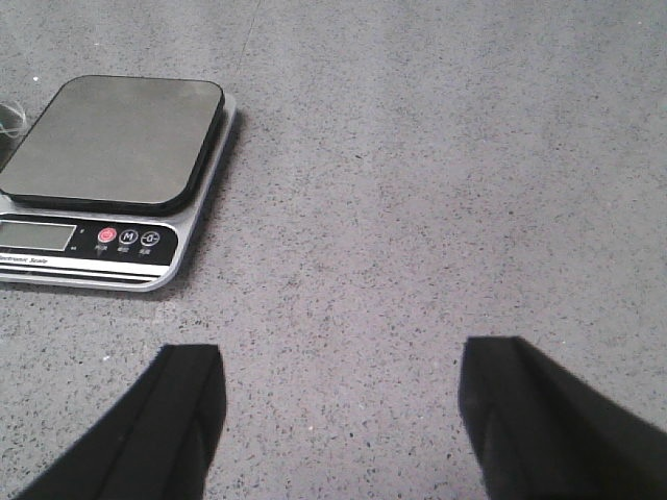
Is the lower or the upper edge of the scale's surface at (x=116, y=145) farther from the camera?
upper
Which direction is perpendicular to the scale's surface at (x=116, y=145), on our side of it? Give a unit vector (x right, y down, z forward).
(-0.01, -0.61, -0.79)
